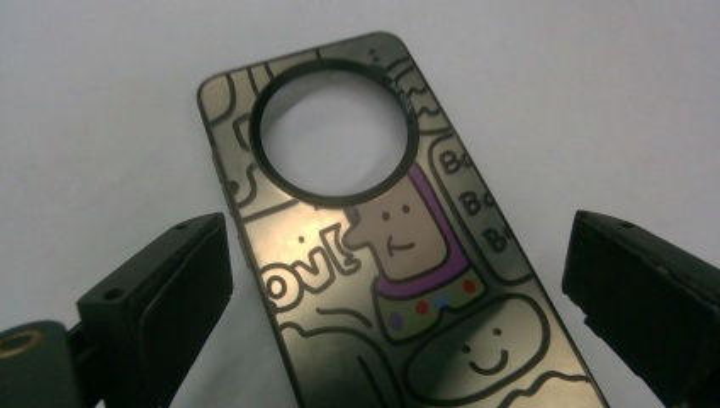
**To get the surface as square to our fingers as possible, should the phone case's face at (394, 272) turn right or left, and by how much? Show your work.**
Normal (right, down, forward): x=0.08, y=-0.35, z=-0.93
Fingers: x=0.00, y=-0.30, z=0.95
Result: turn it left by 6 deg

